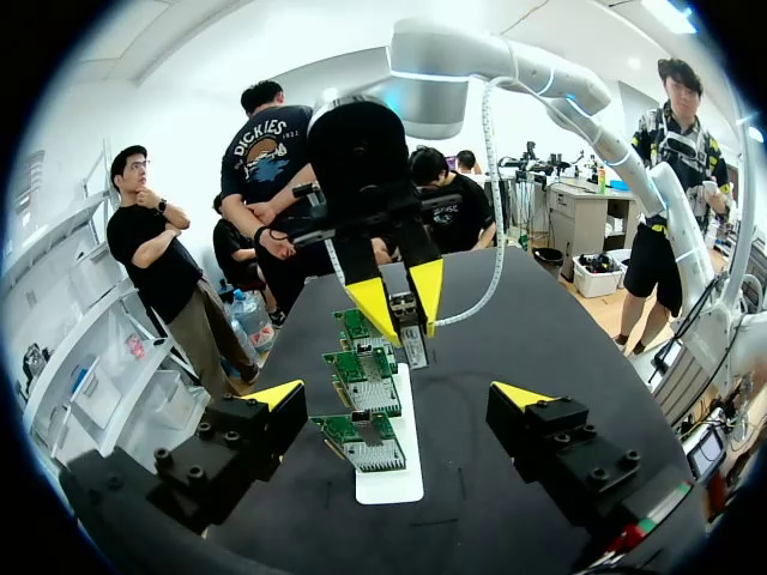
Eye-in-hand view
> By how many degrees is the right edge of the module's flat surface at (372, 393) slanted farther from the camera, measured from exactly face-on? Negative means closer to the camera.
0
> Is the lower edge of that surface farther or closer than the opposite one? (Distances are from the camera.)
Farther.
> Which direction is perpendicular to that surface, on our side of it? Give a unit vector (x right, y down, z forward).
[0.03, 0.49, -0.87]
